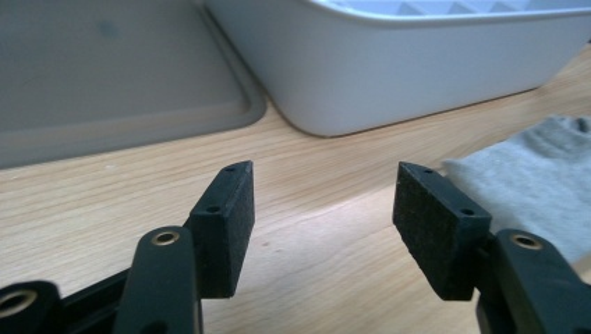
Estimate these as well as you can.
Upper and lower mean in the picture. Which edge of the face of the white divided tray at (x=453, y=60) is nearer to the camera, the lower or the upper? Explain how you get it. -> Normal (right, down, forward): x=0.44, y=0.75, z=-0.49
Result: Upper
